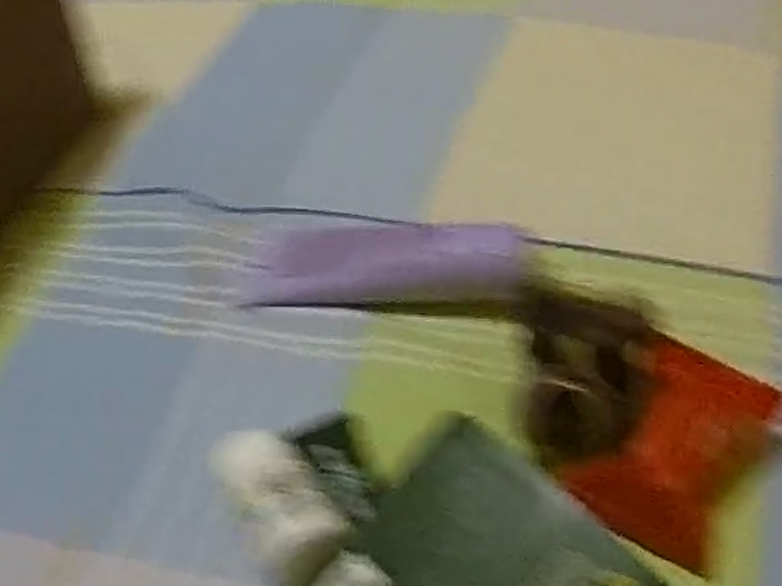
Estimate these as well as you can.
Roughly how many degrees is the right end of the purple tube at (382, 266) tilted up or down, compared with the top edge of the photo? up by 2 deg
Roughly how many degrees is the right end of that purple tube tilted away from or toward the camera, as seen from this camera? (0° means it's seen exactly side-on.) toward by 24 deg
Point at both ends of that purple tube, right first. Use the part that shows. (527, 262) and (237, 273)
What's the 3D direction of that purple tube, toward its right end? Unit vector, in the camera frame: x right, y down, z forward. (0.92, -0.03, -0.38)
